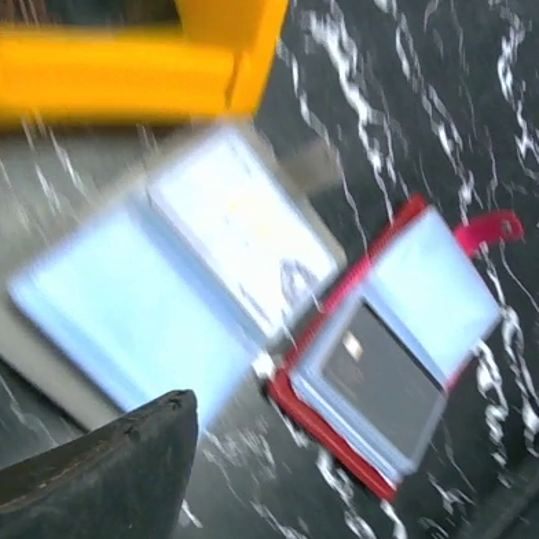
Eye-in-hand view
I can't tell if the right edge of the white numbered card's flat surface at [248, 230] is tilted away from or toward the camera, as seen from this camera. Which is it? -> away
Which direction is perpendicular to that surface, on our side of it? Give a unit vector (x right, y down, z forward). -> [0.49, -0.10, -0.87]
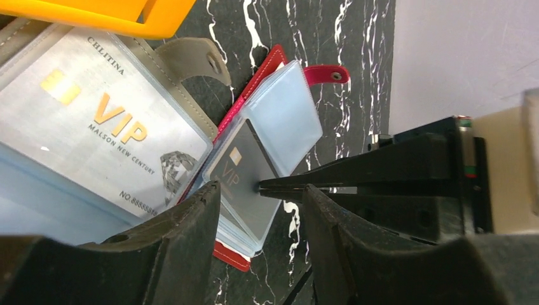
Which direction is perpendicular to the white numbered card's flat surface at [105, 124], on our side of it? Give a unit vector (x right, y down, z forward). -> [0.80, 0.18, -0.57]
